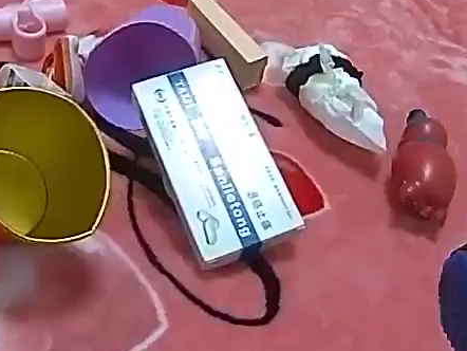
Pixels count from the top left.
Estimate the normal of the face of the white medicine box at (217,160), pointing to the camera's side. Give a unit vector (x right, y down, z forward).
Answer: [0.12, -0.41, -0.91]
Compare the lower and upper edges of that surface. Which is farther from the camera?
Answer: The upper edge
